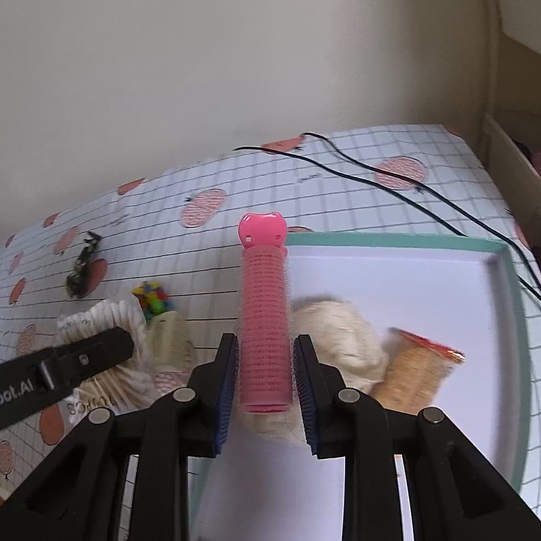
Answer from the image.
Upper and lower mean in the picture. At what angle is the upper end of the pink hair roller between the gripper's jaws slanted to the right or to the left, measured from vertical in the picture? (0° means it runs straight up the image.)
0 deg.

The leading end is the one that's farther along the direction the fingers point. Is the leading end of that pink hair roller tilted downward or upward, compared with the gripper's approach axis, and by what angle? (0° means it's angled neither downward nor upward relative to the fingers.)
38 deg up.

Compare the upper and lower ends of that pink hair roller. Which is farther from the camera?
Upper.

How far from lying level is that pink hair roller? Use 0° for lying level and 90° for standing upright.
3 deg.

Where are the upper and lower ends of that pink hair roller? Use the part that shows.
(264, 213) and (263, 412)

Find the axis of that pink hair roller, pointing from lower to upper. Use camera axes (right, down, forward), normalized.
[-0.01, -0.80, 0.60]

